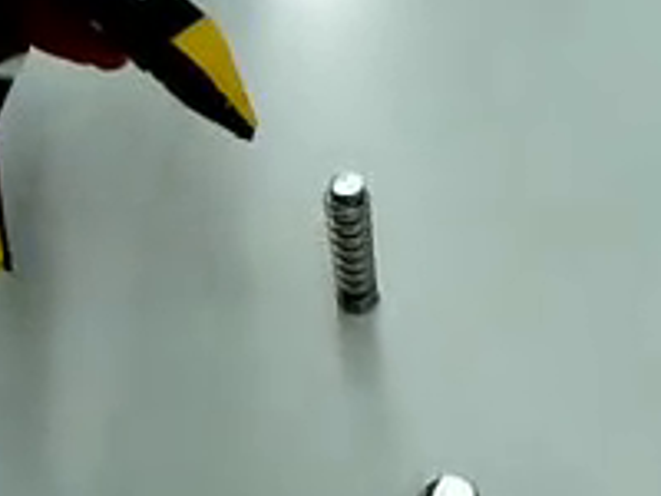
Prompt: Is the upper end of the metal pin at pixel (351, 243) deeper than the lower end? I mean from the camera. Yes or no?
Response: No

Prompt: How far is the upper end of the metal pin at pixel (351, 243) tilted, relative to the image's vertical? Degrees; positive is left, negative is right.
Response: 6

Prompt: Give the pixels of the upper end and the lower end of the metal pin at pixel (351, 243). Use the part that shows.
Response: (345, 173) and (359, 313)

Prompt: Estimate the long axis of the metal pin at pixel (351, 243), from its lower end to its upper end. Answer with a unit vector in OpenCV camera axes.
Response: (-0.10, -0.70, -0.71)

